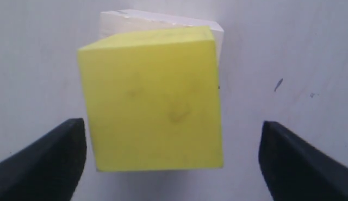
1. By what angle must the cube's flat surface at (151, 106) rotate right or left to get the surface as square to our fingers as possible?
Turn it 3 degrees right.
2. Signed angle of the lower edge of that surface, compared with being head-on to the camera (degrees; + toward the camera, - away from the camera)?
-22
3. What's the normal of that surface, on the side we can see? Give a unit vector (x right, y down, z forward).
[-0.04, 0.35, -0.94]
